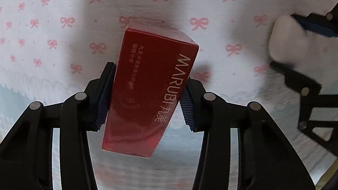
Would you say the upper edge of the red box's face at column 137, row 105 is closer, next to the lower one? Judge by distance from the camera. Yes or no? Yes.
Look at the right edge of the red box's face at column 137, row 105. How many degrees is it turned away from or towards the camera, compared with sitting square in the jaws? Towards by 1°.
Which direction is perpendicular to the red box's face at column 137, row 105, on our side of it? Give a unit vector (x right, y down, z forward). (0.12, 0.56, -0.82)
